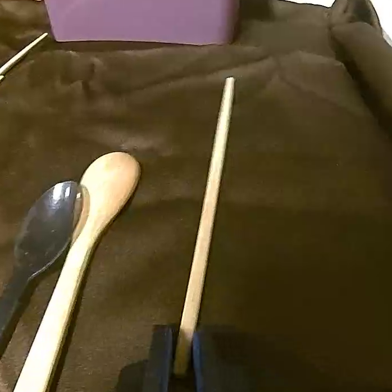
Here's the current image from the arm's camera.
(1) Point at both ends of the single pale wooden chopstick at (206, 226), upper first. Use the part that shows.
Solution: (230, 77) and (179, 375)
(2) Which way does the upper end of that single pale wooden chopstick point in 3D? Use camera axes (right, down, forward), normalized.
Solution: x=0.15, y=-0.73, z=0.67
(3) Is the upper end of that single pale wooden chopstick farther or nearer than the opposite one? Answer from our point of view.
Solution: farther
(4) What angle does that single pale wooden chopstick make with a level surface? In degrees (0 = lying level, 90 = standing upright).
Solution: 1°
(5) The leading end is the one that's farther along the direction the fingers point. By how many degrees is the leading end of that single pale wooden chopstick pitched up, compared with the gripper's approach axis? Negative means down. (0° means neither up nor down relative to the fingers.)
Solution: 41
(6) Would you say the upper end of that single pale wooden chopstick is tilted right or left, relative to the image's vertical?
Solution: right
